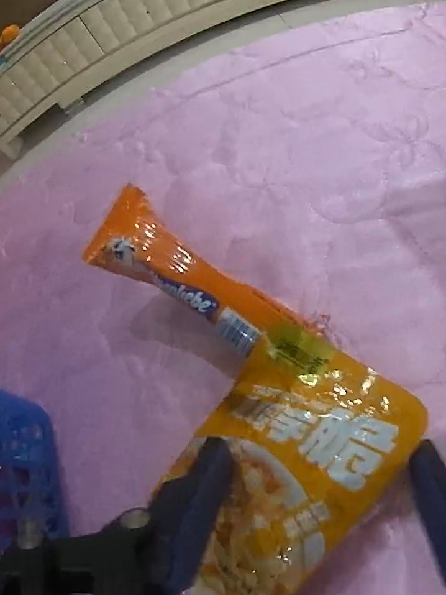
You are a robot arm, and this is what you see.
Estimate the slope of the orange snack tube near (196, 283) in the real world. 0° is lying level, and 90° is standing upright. 15 deg
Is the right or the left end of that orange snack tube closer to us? right
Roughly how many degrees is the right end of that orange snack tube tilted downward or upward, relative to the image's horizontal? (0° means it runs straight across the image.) 34 deg down
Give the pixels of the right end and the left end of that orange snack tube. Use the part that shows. (292, 347) and (101, 218)
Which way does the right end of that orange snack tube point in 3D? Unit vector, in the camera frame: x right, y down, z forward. x=0.79, y=0.53, z=-0.31
